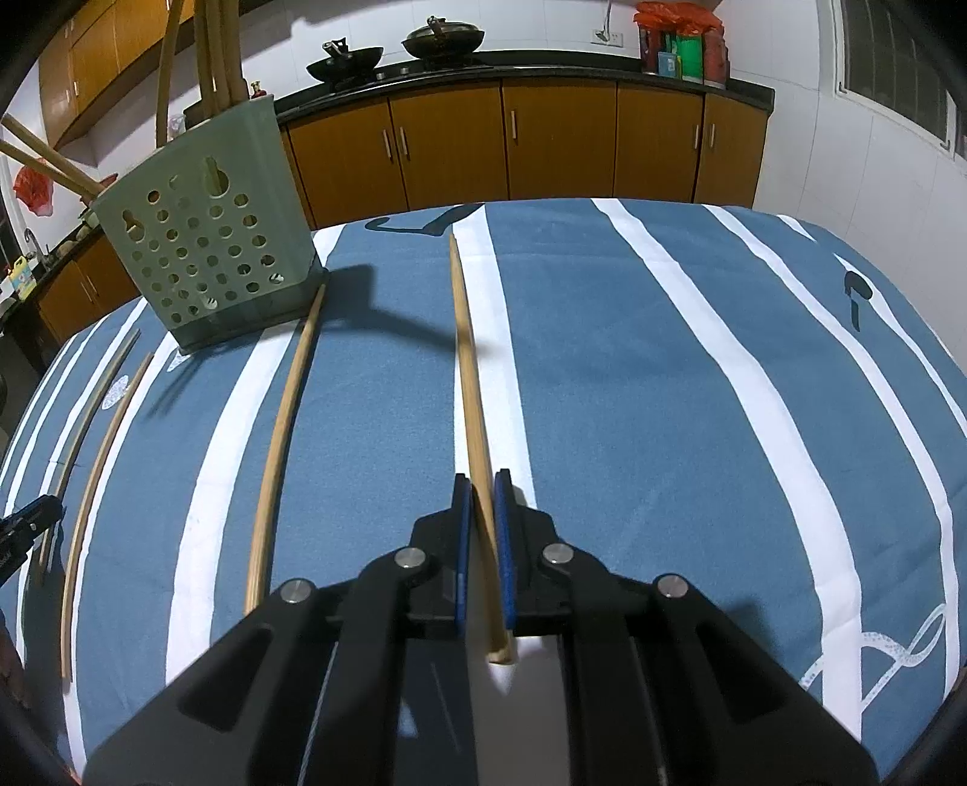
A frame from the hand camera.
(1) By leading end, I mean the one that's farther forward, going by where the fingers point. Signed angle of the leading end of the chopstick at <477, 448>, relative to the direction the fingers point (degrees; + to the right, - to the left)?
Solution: -7
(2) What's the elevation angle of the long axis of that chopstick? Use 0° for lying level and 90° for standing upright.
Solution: 2°.
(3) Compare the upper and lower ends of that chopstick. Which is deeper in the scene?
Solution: The upper end.
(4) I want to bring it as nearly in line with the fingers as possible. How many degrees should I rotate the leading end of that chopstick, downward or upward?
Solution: Turn it 32° downward.
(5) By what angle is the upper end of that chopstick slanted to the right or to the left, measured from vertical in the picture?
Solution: 6° to the left.
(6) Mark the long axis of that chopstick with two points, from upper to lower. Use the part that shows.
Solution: <454, 231> and <501, 663>
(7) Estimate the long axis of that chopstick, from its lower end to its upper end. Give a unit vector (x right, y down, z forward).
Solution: [-0.10, -0.73, 0.68]
